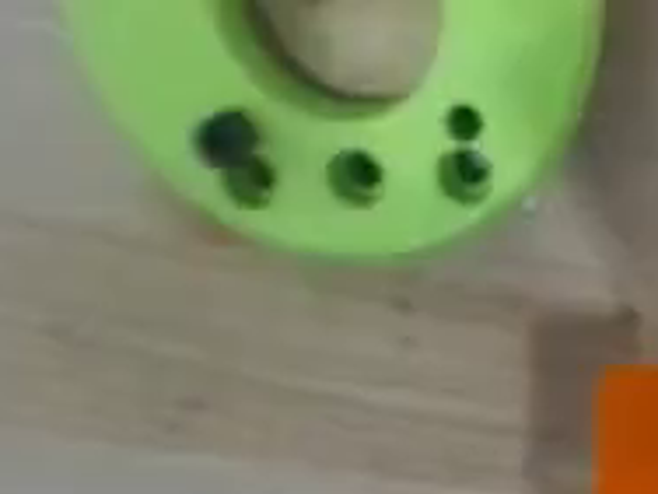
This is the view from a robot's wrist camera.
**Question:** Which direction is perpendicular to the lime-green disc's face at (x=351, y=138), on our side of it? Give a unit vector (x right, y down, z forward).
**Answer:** [-0.21, 0.31, -0.93]

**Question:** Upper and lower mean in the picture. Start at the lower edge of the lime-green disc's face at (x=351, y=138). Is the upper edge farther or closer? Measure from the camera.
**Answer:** Closer.

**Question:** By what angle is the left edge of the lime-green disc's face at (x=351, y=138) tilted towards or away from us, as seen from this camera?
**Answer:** Away by 12°.

